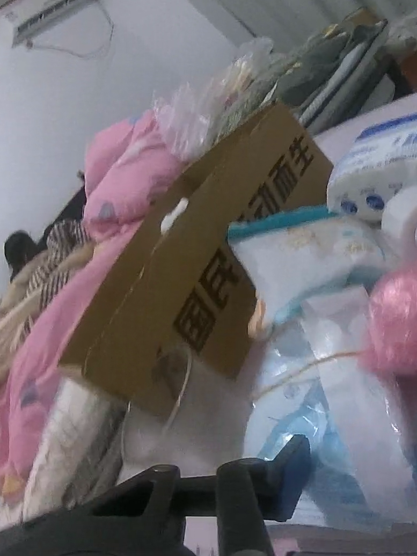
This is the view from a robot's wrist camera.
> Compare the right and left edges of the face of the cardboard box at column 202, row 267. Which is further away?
Right
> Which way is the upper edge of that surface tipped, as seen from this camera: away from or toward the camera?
Away
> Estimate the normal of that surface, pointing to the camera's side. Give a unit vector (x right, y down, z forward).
[0.50, -0.14, -0.86]
